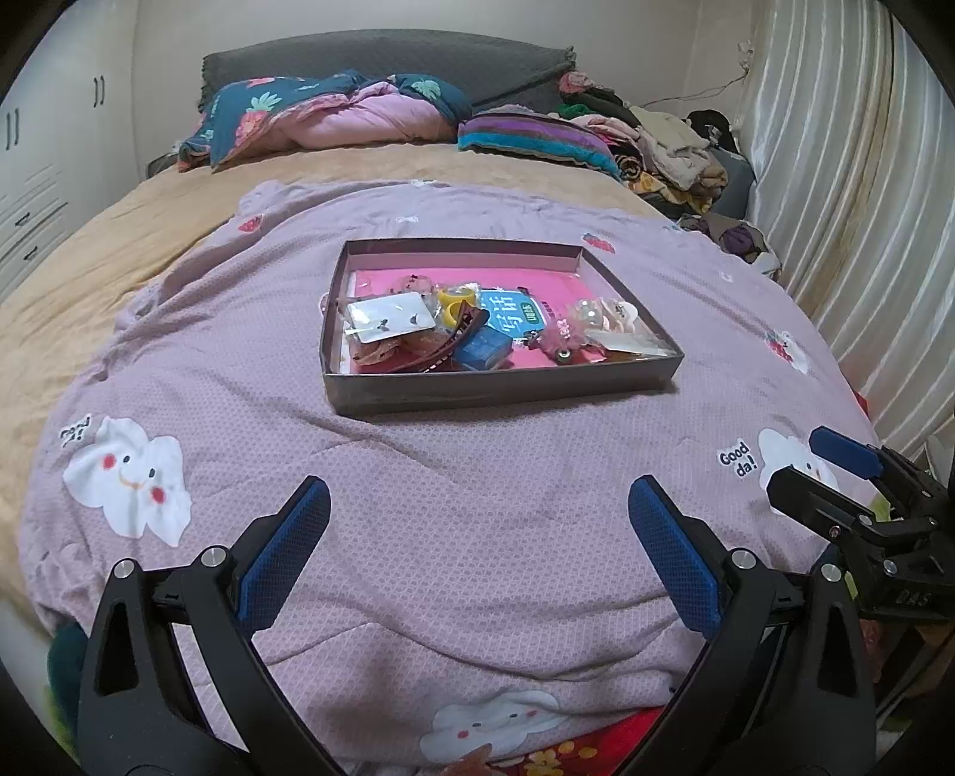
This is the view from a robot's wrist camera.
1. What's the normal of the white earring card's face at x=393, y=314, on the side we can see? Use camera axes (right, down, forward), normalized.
(0.33, -0.50, -0.80)
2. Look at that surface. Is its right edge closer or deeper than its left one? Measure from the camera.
Deeper
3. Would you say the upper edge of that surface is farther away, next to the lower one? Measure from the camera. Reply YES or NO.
YES
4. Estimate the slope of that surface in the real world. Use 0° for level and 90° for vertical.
16°
